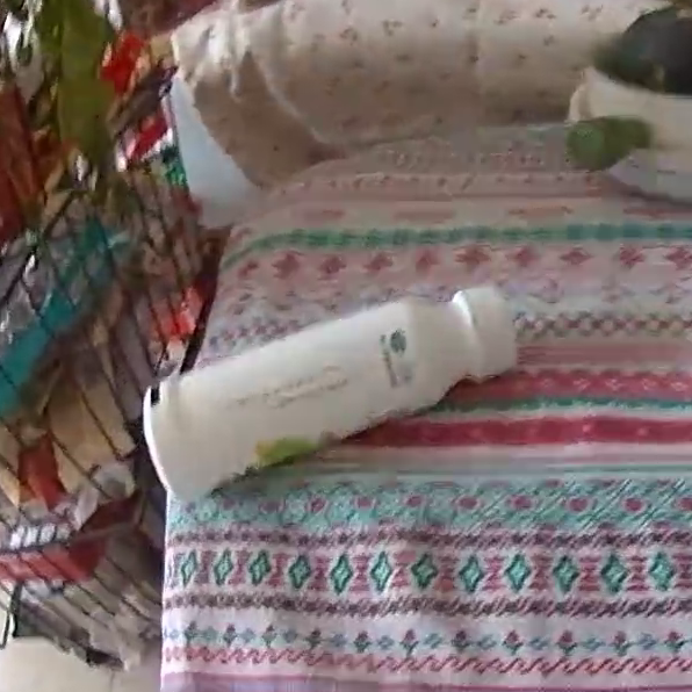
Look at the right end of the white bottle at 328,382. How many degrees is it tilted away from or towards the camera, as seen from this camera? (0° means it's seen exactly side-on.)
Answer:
1° away from the camera
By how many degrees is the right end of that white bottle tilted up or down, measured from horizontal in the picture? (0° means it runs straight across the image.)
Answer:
21° up
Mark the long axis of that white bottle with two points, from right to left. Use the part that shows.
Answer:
512,318 and 152,458
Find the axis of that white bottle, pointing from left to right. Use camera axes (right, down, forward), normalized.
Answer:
[0.95, -0.31, 0.06]
